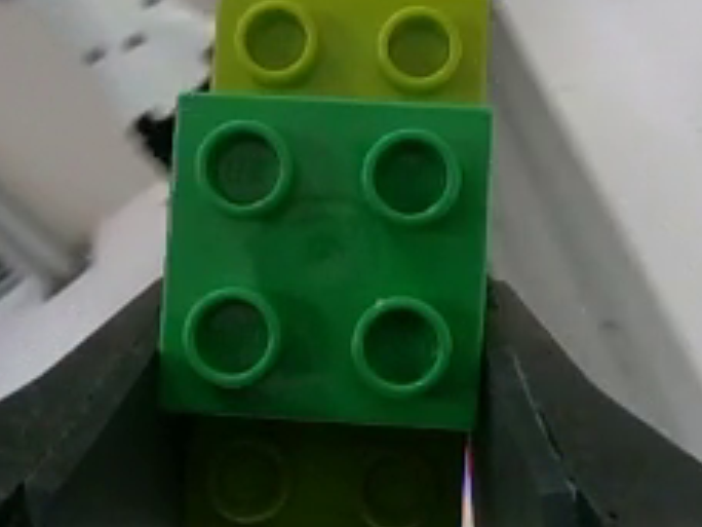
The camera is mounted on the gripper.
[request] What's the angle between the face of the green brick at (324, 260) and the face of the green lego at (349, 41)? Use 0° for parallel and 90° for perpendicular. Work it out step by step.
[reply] Normal (right, down, forward): x=-0.04, y=-0.04, z=-1.00
Other normal: x=-0.02, y=-0.12, z=-0.99
Result: 5°.
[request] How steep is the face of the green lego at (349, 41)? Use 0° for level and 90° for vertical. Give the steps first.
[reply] Normal (right, down, forward): x=-0.02, y=-0.12, z=-0.99
Up: x=-0.60, y=-0.62, z=-0.50
Result: 54°.
